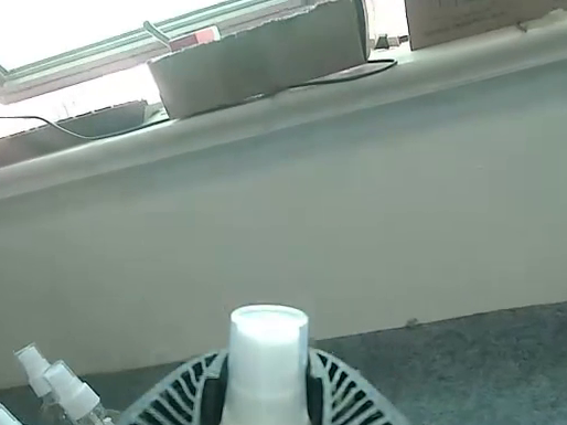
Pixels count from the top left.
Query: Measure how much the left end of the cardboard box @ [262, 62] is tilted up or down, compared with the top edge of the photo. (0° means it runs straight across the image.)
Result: down by 19°
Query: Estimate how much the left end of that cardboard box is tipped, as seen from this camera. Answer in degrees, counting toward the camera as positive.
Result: -21
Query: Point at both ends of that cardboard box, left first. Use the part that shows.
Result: [160, 96] and [367, 27]
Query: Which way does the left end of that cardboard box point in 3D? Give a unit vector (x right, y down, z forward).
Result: (-0.91, 0.19, 0.38)
